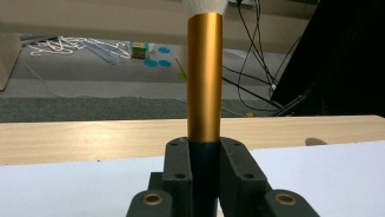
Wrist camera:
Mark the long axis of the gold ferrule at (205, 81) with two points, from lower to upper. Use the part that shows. (204, 142) and (206, 13)
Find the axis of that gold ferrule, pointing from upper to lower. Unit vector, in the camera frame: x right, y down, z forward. (-0.01, 1.00, 0.04)
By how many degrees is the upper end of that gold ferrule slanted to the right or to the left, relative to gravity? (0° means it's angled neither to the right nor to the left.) Left by 16 degrees
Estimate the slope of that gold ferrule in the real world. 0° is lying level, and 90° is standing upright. 57 degrees
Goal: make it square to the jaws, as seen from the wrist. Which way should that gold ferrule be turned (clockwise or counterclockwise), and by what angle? 0 degrees
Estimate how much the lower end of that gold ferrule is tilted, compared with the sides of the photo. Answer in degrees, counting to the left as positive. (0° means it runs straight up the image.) 1
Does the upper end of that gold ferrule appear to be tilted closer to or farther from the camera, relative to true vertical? Farther
